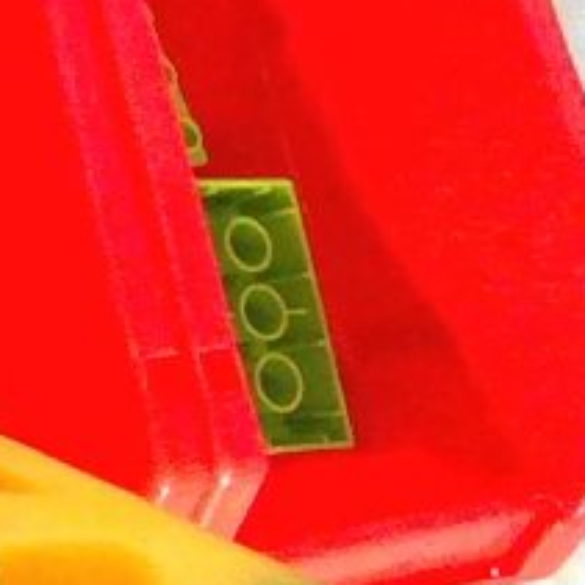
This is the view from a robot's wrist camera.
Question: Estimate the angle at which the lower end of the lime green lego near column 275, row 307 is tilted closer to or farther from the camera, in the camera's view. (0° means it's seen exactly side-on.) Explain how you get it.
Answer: Ends: lower column 311, row 449; upper column 241, row 173
Axis, upper to lower (right, down, forward): [0.20, 0.98, -0.09]
Result: 5 deg closer

